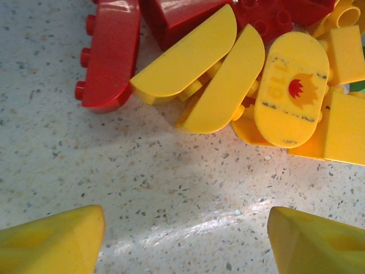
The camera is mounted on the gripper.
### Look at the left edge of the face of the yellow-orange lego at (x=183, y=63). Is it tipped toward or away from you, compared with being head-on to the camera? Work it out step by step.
Normal (right, down, forward): [0.19, 0.03, -0.98]
Result: Toward me

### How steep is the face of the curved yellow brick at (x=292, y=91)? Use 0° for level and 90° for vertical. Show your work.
Normal (right, down, forward): [0.17, 0.01, -0.98]
Up: [0.19, 0.00, -0.98]
Result: 1°

